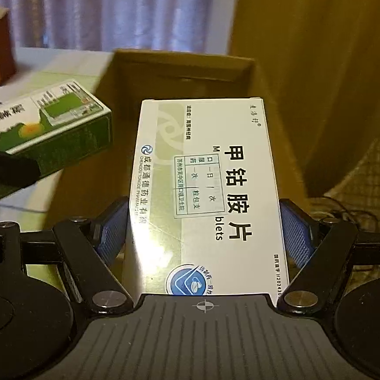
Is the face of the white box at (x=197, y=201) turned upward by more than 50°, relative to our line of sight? No
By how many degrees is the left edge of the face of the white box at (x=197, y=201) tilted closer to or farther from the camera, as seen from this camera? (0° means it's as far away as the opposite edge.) 2° farther
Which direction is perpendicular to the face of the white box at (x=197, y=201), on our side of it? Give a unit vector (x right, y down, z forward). [-0.05, -0.46, -0.89]
